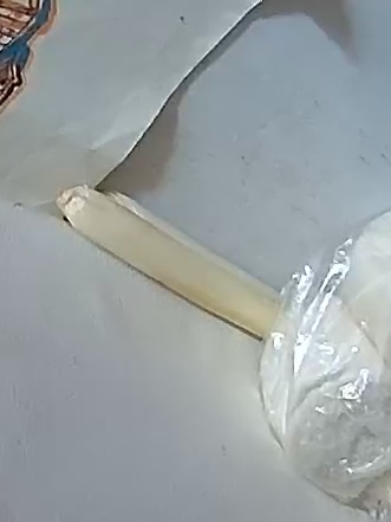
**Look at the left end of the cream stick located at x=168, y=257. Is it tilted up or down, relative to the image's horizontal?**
Up.

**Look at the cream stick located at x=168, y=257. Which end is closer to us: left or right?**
Left.

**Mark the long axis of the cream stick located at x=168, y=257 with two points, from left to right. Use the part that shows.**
x=57, y=196 and x=275, y=325

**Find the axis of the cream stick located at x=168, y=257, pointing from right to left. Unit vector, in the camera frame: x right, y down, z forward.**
[-0.78, -0.45, -0.44]

